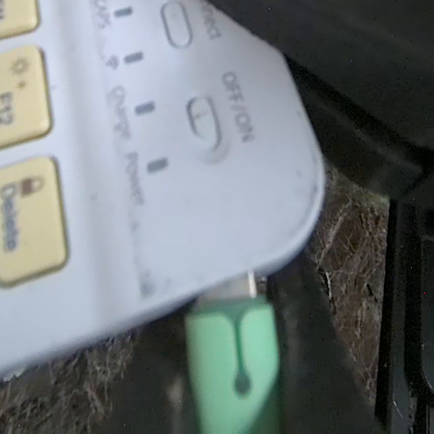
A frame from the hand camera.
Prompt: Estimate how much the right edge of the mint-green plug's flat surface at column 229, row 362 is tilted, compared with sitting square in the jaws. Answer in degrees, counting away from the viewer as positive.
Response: 2

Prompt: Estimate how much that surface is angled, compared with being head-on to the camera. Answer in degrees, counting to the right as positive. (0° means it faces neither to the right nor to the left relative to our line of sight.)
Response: 2

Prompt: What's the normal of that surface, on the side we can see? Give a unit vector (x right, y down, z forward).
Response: (0.01, -0.12, -0.99)

